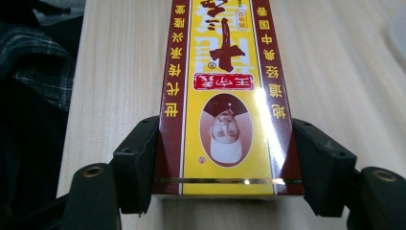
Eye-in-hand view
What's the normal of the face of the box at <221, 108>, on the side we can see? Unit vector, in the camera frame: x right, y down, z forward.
(0.01, -0.42, -0.91)
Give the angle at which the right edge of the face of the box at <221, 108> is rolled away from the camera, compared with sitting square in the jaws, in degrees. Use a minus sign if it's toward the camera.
0
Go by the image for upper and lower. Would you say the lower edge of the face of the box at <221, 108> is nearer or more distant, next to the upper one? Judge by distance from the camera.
Nearer
